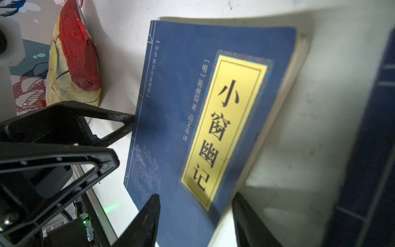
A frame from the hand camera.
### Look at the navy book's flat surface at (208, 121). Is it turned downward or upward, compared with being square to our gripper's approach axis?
Up.

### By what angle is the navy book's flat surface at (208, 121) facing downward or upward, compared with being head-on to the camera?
Down by 5°.

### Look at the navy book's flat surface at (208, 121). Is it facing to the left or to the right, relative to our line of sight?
Left.

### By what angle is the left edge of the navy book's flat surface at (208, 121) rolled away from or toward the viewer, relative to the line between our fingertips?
Away by 41°.

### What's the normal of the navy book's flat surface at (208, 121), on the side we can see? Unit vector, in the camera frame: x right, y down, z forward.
x=-0.64, y=0.07, z=-0.76

